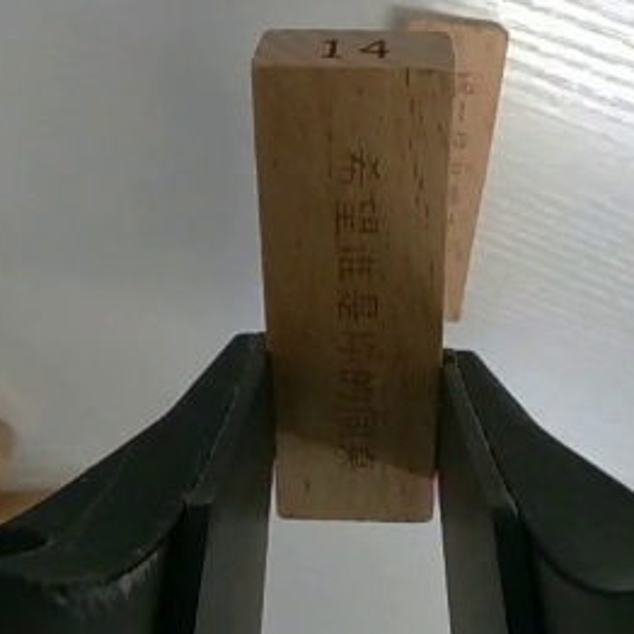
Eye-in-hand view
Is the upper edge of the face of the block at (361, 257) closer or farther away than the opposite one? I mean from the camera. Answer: closer
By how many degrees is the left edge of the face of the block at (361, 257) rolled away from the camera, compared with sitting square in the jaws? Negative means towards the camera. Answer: 3
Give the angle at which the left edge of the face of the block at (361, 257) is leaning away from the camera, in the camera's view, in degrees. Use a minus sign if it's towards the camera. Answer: 3
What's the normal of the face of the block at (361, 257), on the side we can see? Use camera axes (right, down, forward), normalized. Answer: (-0.09, 0.56, -0.83)
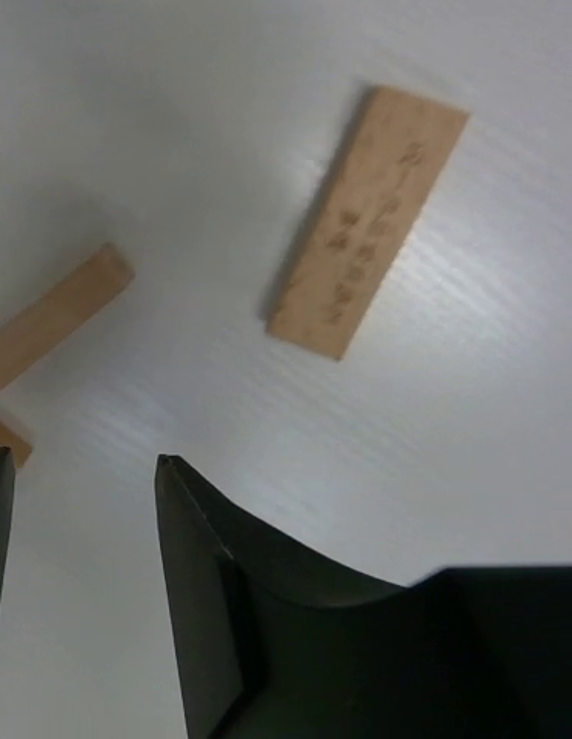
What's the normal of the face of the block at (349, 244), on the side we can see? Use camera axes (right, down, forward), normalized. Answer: (0.07, 0.33, -0.94)
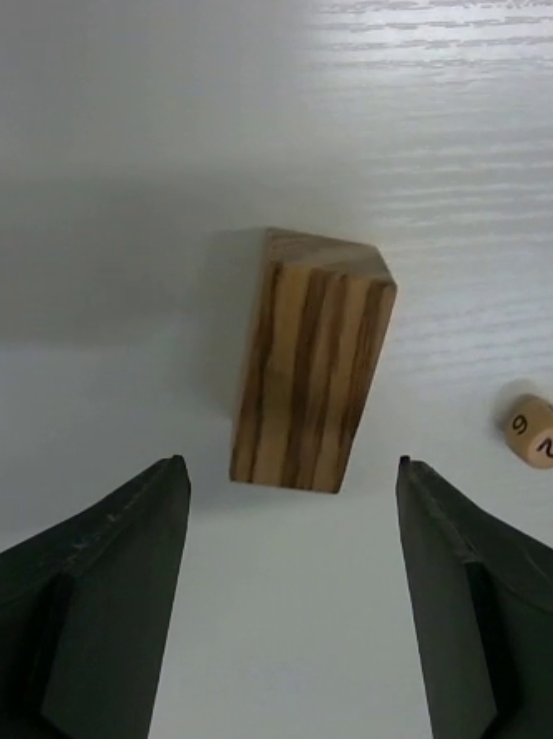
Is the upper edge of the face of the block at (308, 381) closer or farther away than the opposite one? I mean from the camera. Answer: closer
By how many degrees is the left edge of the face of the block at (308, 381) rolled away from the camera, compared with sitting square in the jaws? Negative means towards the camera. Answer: -4
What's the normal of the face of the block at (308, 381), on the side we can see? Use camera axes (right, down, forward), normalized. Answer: (0.02, 0.45, -0.89)
